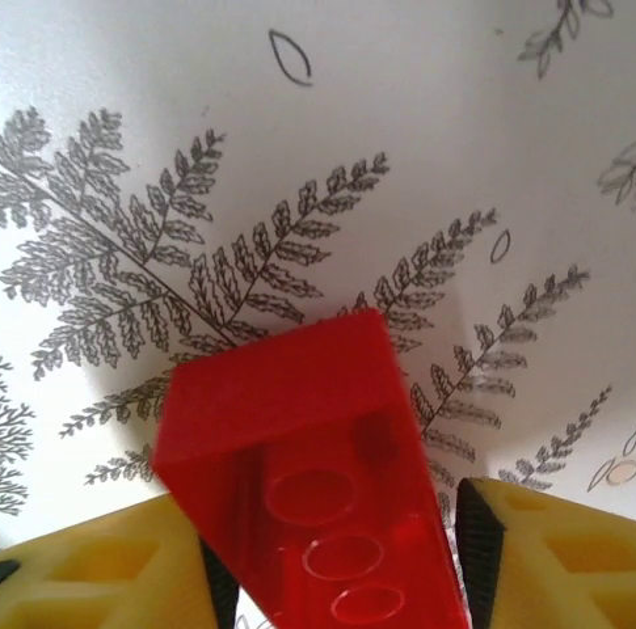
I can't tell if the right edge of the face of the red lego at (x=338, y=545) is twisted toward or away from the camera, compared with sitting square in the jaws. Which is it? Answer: Away from the camera.
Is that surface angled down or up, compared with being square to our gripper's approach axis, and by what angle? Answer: Down by 7°.
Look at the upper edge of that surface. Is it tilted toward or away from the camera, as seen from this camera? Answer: Toward the camera.
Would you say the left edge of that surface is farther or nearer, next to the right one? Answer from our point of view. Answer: Nearer.
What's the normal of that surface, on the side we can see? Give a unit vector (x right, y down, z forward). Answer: x=0.11, y=0.54, z=-0.84
